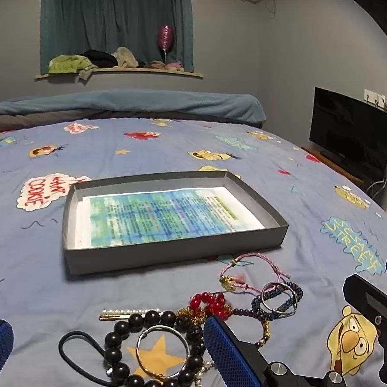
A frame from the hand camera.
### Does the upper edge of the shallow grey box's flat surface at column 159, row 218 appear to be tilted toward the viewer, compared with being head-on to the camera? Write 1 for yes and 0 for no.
0

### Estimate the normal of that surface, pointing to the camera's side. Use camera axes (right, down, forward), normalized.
(0.11, -0.89, -0.45)

